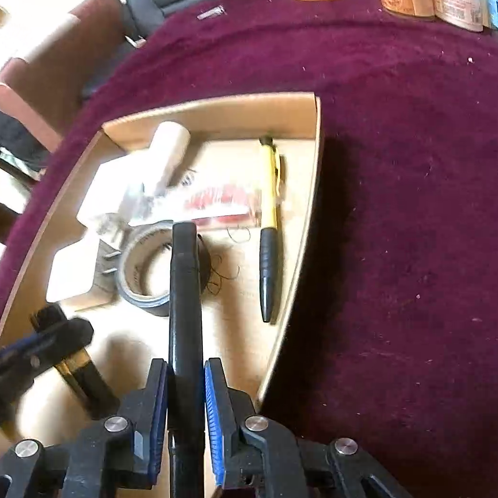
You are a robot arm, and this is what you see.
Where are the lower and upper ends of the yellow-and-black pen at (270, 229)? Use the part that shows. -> (264, 322) and (270, 136)
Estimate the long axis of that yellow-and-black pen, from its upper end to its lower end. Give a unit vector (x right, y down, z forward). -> x=-0.08, y=0.88, z=-0.47
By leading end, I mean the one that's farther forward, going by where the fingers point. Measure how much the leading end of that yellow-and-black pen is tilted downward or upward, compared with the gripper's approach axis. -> upward by 56°
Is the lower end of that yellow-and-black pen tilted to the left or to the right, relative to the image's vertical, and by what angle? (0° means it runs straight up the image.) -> to the left by 2°
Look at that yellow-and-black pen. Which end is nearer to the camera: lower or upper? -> the lower end
